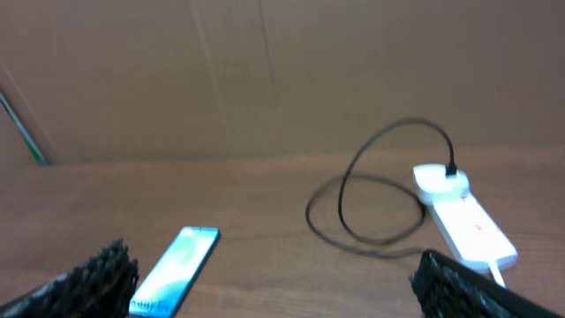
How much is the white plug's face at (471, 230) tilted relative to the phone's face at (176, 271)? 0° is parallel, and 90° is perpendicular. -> 2 degrees.
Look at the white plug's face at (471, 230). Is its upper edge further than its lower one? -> Yep.
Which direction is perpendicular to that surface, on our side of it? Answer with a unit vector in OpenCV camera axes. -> x=-0.21, y=-0.85, z=-0.49
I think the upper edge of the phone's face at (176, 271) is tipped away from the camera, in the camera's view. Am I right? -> Yep.
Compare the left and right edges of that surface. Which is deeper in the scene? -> Left.
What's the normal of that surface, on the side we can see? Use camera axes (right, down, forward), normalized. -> x=-0.17, y=-0.87, z=-0.47
